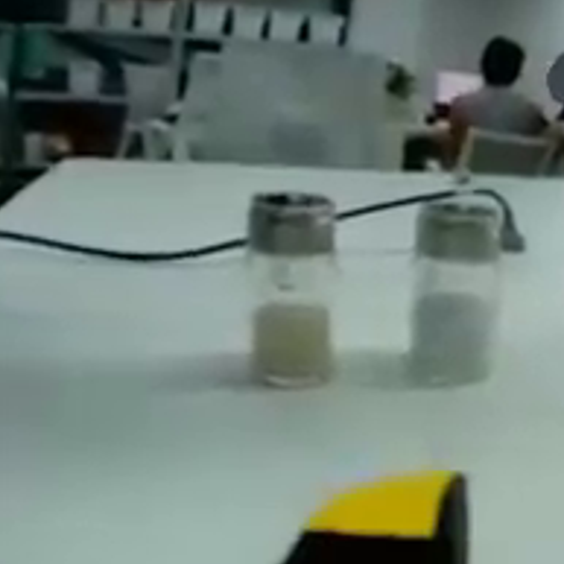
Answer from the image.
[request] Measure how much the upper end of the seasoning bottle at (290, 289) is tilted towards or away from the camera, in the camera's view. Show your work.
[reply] Ends: upper (290, 193); lower (295, 384)
Axis, lower to upper (right, down, forward): (-0.01, -0.95, -0.32)
Result: Towards by 20°.
